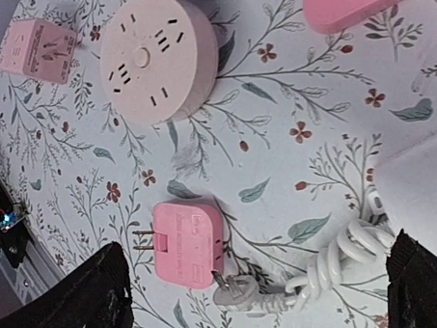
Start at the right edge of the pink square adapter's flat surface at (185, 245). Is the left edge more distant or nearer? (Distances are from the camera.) More distant
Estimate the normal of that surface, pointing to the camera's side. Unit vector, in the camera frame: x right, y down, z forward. [-0.46, 0.01, -0.89]
